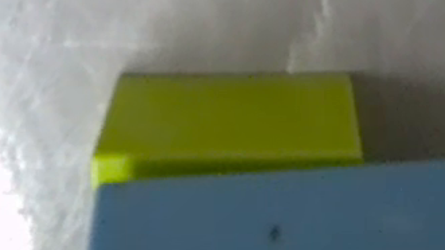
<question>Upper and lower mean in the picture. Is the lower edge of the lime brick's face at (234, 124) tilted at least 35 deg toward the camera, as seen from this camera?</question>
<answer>Yes.</answer>
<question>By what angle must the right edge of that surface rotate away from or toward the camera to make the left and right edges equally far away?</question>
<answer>Turn it 2 deg away from the camera.</answer>
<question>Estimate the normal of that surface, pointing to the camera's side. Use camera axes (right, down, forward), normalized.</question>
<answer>(-0.02, -0.84, -0.54)</answer>
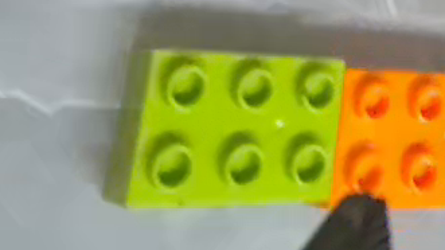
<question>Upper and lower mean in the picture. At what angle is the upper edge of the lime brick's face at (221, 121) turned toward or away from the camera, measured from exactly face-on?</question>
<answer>1 deg toward the camera.</answer>
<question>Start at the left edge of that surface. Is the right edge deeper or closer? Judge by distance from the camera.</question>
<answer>Deeper.</answer>
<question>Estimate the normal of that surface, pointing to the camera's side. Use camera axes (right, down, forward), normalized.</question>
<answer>(0.29, 0.02, -0.96)</answer>
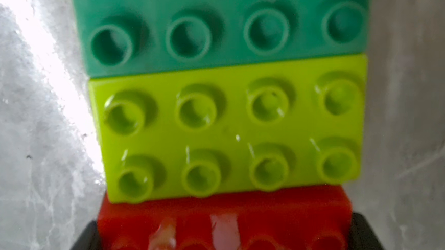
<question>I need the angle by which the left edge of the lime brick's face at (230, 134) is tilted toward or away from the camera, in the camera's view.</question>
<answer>7 deg toward the camera.</answer>
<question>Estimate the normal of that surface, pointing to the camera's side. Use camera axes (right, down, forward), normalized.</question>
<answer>(0.09, 0.48, -0.87)</answer>
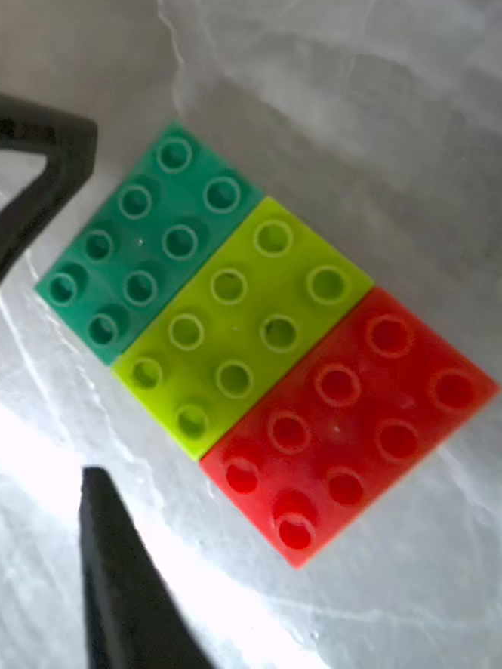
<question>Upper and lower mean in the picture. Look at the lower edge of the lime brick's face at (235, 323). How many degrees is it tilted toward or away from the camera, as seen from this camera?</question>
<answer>6 deg away from the camera.</answer>
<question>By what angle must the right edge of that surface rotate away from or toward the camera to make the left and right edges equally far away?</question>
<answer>Turn it 1 deg toward the camera.</answer>
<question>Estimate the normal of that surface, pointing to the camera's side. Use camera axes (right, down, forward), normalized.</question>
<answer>(0.04, 0.12, -0.99)</answer>
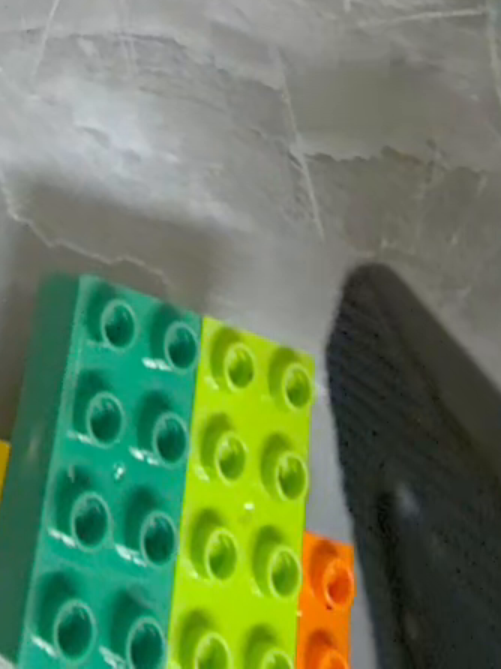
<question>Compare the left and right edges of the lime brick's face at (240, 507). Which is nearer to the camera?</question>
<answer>The left edge.</answer>
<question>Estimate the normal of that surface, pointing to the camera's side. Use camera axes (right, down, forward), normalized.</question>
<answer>(0.63, 0.00, -0.78)</answer>
